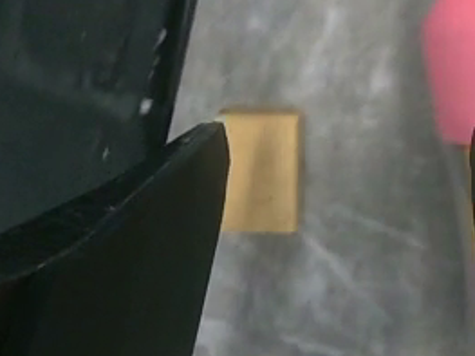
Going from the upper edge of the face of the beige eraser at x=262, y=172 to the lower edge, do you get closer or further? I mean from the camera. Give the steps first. Normal (right, down, forward): (-0.13, 0.30, -0.94)
Result: further
